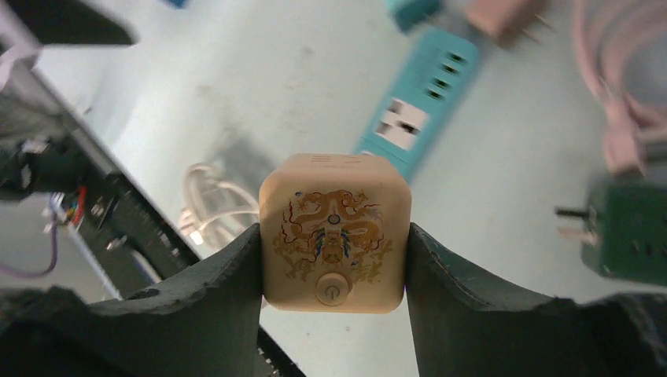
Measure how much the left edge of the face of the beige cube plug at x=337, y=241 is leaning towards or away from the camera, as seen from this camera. away by 1 degree
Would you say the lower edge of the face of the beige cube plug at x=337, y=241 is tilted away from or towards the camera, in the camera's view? away
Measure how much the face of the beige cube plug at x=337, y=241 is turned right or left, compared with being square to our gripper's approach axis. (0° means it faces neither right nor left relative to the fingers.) 0 degrees
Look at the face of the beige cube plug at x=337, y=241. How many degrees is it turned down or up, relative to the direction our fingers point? up by 37 degrees
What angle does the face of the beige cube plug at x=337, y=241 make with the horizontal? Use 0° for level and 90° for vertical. 29 degrees
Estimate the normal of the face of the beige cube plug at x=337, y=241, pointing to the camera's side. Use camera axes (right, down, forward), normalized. x=-0.02, y=0.24, z=-0.97
